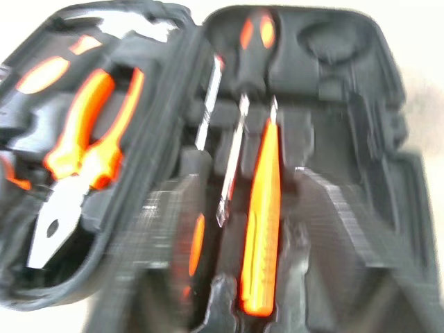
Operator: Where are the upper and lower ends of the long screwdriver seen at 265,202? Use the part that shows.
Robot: 273,97 and 256,315
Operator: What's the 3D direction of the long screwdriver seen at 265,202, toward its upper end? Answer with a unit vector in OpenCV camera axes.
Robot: (0.15, -0.85, 0.51)
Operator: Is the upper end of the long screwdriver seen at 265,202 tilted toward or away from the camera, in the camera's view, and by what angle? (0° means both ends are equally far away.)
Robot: 29 degrees away
